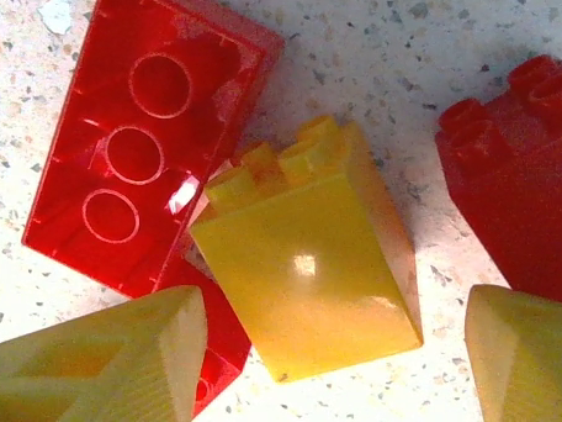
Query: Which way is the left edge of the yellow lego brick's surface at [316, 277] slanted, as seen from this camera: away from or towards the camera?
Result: away
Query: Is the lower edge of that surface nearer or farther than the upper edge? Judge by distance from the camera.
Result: farther
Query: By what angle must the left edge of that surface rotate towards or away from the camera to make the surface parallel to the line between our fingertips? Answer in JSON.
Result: {"turn": "towards", "degrees": 7}
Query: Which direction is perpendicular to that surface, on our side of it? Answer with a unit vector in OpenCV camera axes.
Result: [-0.21, 0.44, -0.87]
